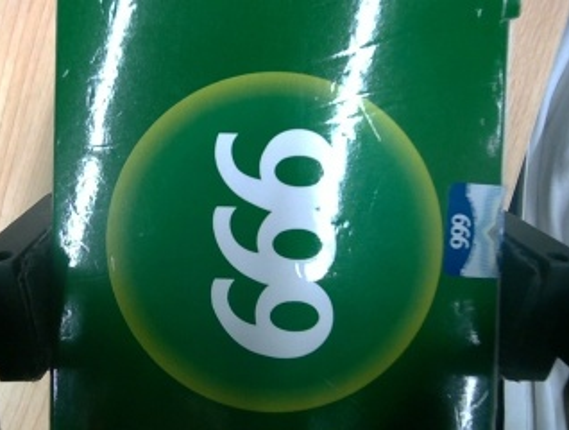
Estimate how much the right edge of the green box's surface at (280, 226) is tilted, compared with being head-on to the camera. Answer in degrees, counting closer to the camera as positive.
-5
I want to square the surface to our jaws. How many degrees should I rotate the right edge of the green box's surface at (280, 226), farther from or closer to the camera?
turn it 2 deg farther from the camera
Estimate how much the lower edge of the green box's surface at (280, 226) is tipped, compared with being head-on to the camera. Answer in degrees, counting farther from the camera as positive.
4
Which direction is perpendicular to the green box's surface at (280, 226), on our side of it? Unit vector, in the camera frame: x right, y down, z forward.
(0.10, 0.05, -0.99)
